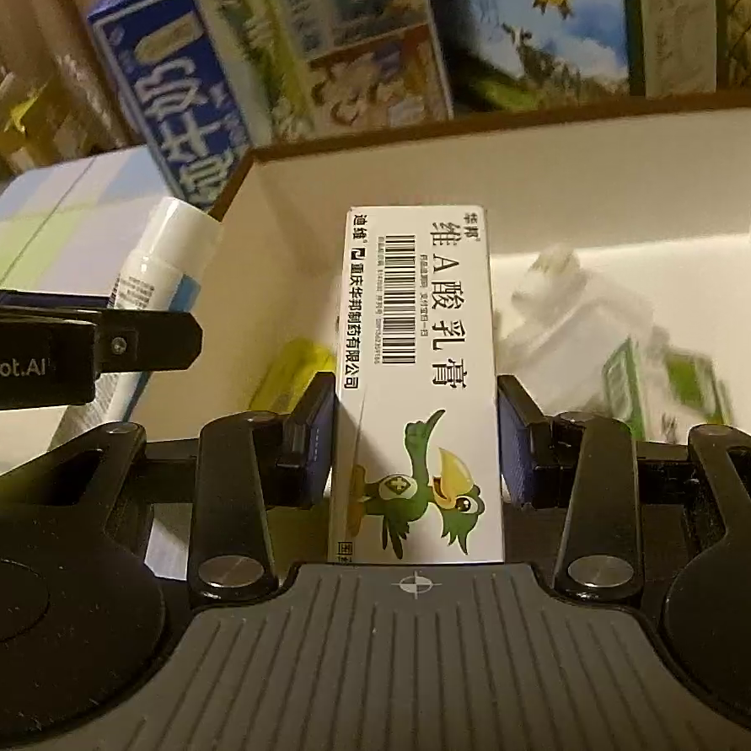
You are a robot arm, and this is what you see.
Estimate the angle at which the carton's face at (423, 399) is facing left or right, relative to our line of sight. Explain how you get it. Normal (right, down, forward): [-0.08, -0.38, -0.92]
Result: left by 1 degree
